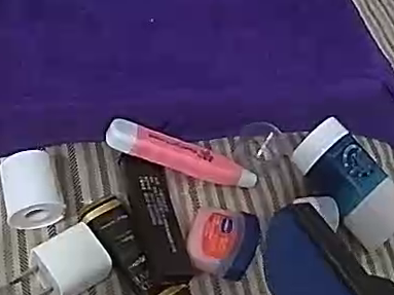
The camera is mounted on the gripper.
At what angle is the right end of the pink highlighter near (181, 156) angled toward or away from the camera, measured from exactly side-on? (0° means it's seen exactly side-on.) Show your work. Ends: right (257, 182); left (106, 130)
Axis, left to right (right, down, forward): x=0.89, y=0.32, z=0.34
Result: away by 19°
